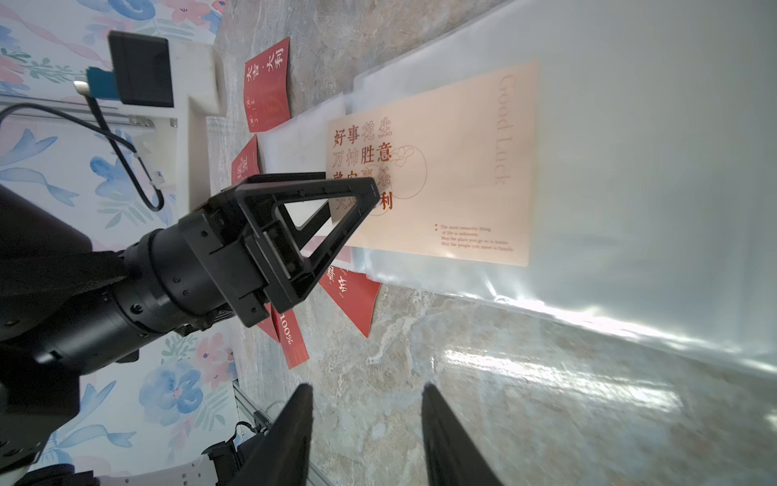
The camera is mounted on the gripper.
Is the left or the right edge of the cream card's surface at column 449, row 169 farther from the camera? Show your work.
Normal (right, down, forward): (-0.62, 0.16, -0.76)
Result: the left edge
